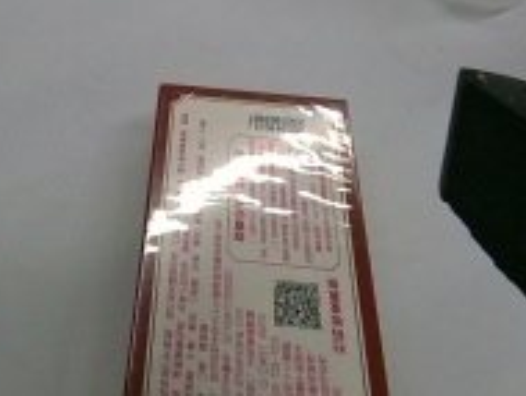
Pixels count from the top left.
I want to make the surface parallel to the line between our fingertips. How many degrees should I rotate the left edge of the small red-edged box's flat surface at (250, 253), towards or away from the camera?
turn it 1° away from the camera
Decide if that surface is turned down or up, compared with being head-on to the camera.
up
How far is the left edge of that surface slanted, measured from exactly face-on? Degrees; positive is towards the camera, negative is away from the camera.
10
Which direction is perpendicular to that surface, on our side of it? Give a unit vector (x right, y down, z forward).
x=0.17, y=-0.51, z=-0.85
